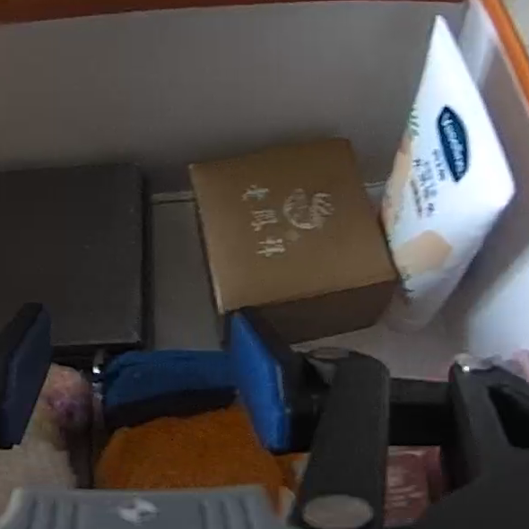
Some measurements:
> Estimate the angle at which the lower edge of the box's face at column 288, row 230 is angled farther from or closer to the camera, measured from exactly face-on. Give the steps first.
Normal (right, down, forward): [0.03, -0.44, -0.90]
Result: Closer by 29°.
